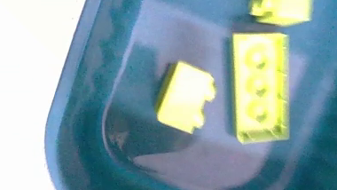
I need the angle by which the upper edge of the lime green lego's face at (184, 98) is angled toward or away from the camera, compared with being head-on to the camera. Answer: 4° toward.
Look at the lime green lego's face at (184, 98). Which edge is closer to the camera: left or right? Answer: Left.
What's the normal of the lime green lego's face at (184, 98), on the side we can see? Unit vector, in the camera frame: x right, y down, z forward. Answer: [0.10, 0.06, -0.99]
